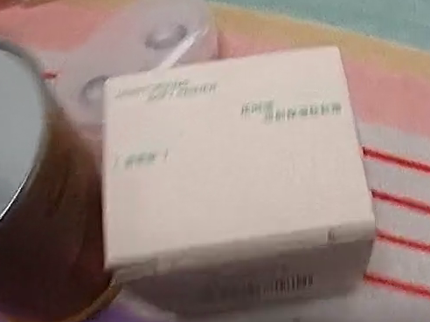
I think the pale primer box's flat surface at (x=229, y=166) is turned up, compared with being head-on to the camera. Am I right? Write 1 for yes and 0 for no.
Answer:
1
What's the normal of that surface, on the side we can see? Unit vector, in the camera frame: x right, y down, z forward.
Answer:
(-0.14, -0.41, -0.90)
